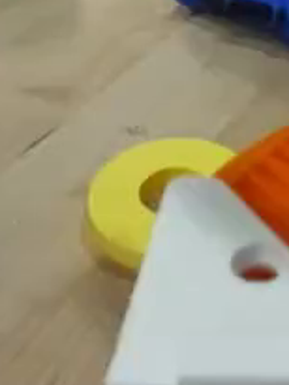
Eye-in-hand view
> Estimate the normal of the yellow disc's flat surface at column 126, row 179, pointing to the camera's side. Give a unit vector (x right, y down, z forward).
(-0.10, -0.71, -0.69)
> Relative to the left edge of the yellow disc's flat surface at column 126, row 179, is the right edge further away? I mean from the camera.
no
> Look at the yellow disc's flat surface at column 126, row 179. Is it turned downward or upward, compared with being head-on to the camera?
upward
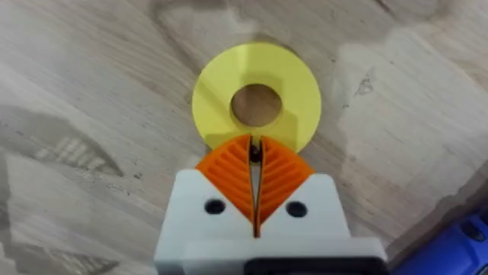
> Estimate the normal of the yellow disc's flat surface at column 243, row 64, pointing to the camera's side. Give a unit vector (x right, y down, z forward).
(-0.02, 0.38, -0.92)
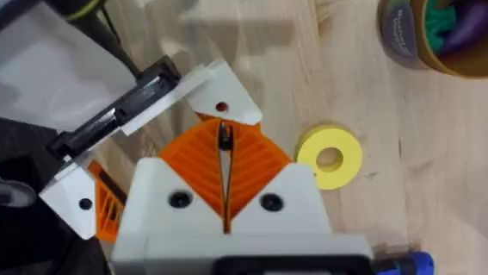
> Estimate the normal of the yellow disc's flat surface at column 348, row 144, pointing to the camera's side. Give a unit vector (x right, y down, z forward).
(0.12, 0.32, -0.94)
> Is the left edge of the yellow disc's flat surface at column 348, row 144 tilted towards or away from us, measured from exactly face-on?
towards us
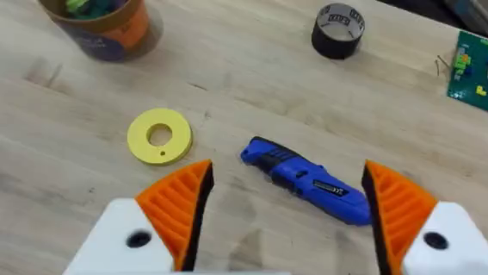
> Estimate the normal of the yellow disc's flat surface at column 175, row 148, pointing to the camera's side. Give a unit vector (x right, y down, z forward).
(-0.01, -0.39, -0.92)
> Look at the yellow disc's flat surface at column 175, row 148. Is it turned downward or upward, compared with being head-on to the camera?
upward
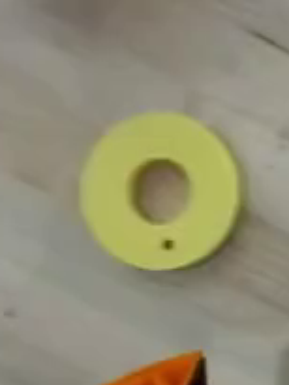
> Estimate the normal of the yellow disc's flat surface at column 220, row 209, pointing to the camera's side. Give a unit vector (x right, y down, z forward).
(-0.32, -0.11, -0.94)
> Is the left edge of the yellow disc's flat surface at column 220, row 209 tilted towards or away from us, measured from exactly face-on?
away from us
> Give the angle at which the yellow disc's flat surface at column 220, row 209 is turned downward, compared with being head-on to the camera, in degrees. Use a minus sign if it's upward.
-5
